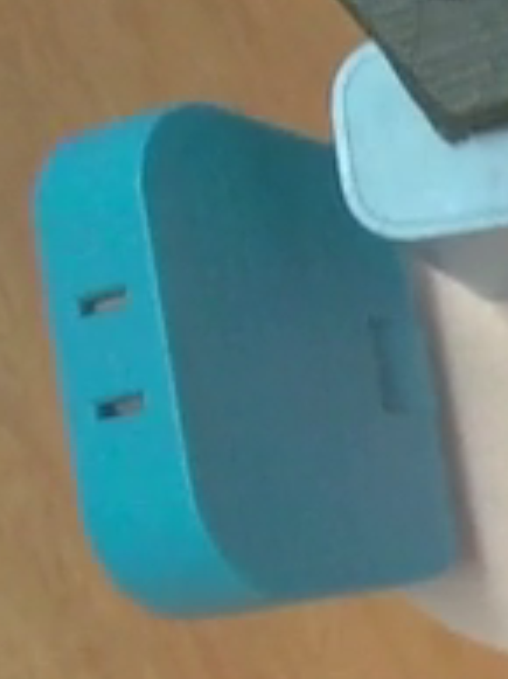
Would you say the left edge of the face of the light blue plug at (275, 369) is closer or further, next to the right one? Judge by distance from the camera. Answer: Closer
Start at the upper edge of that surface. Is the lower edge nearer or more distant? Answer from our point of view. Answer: Nearer
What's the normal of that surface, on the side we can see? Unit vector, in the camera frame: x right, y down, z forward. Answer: [0.74, -0.27, -0.62]
